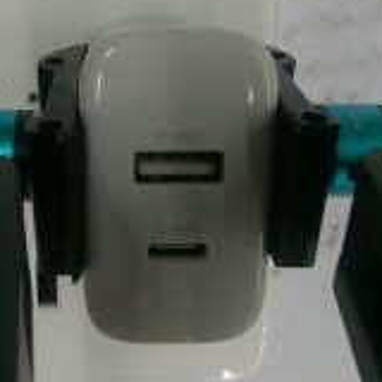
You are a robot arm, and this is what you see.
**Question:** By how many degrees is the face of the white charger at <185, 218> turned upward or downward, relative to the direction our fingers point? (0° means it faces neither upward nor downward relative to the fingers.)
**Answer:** upward by 6°

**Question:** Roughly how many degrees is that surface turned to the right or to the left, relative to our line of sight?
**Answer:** to the right by 7°

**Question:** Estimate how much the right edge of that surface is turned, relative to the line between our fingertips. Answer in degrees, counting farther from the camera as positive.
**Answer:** -1

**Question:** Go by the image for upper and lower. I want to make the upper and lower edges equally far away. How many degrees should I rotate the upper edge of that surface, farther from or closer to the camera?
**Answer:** turn it farther from the camera by 23°

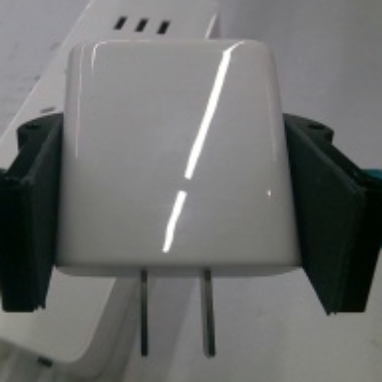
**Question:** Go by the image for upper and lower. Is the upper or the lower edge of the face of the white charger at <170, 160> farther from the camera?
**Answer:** the upper edge

